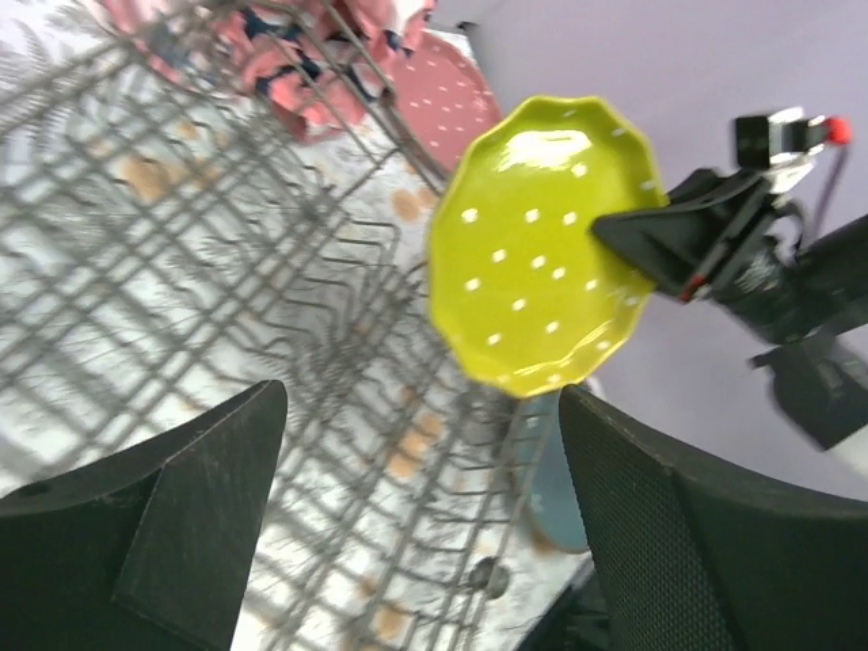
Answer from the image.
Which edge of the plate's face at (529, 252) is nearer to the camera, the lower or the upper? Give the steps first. Normal (right, down, forward): (0.42, 0.24, -0.87)
Result: Upper.
